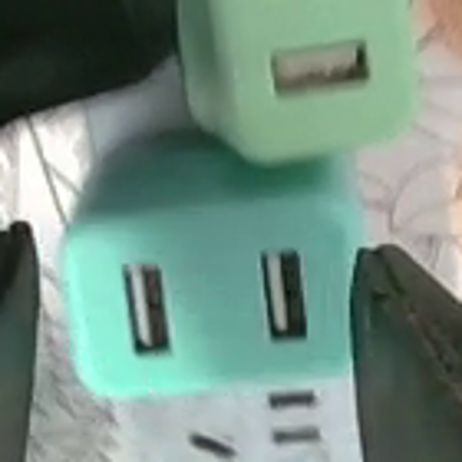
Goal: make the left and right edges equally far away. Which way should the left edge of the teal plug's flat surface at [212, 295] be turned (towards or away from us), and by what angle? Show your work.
Normal (right, down, forward): [-0.01, 0.25, -0.97]
Result: turn it towards us by 2 deg
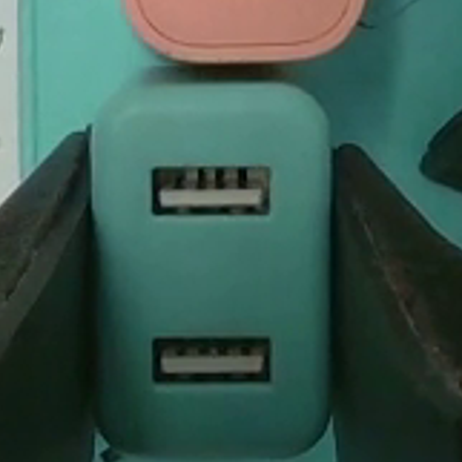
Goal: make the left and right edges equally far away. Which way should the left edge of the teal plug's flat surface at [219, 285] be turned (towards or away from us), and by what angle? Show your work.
Normal (right, down, forward): [0.03, 0.20, -0.98]
Result: turn it away from us by 1 deg
